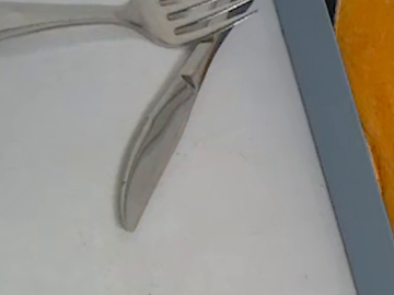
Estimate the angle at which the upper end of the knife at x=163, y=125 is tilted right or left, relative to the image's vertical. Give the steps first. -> Ends: upper x=213, y=22; lower x=115, y=224
Result: 26 degrees right.
